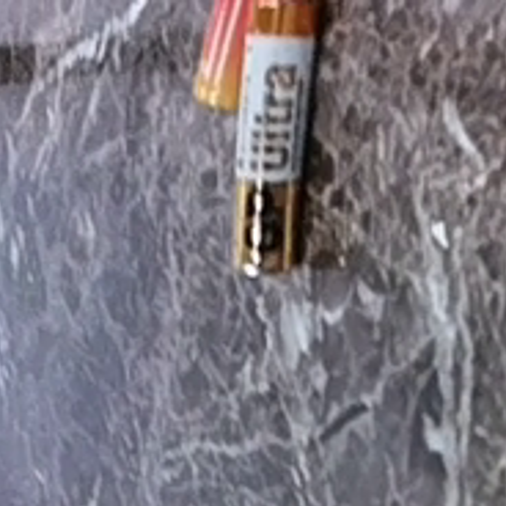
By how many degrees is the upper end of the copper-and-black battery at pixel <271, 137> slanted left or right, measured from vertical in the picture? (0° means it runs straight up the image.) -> right by 5 deg
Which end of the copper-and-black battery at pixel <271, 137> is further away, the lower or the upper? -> lower
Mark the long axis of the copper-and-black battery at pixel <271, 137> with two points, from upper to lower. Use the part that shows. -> <284, 0> and <263, 273>
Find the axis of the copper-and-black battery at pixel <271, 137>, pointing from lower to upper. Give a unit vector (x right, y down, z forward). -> [0.02, -0.96, -0.26]
